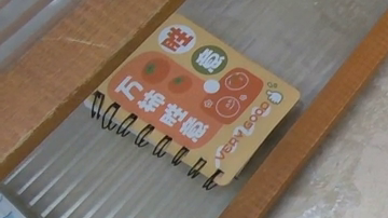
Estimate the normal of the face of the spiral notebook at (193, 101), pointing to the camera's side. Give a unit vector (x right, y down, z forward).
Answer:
x=-0.28, y=-0.41, z=-0.87
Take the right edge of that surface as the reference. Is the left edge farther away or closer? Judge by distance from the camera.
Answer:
farther away
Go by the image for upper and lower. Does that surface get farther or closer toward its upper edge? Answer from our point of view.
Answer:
farther
